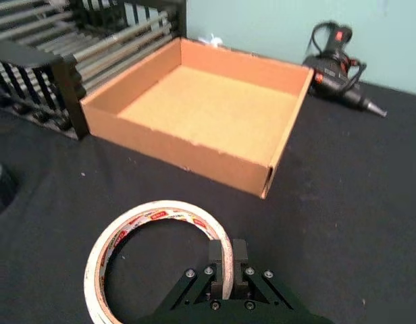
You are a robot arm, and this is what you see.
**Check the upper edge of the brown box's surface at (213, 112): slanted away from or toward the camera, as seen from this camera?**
Away.

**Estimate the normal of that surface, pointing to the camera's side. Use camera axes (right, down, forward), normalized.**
(0.02, -0.71, -0.70)

